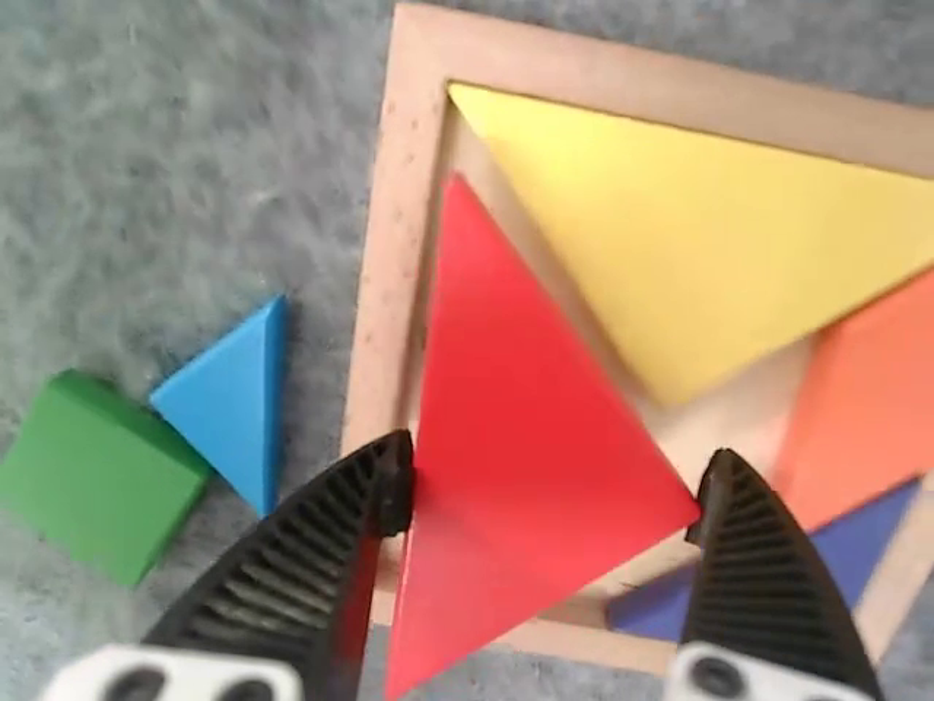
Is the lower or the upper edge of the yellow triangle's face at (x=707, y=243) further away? Lower.
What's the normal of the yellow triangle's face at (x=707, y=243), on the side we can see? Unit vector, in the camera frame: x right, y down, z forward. (-0.08, 0.36, -0.93)
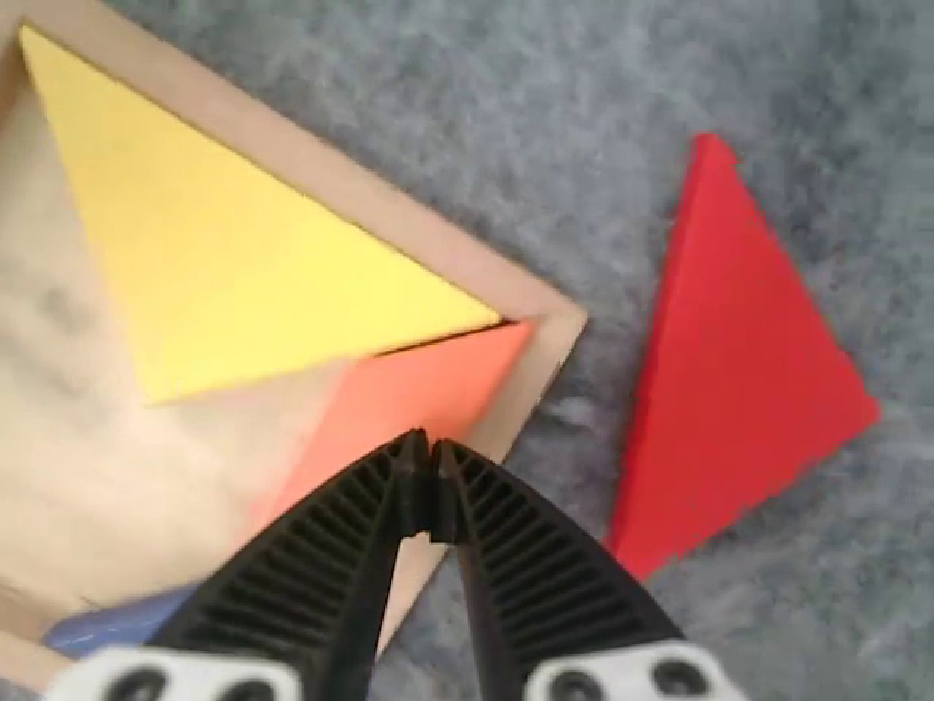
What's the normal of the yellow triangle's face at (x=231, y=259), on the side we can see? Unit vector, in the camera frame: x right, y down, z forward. (0.08, 0.14, -0.99)
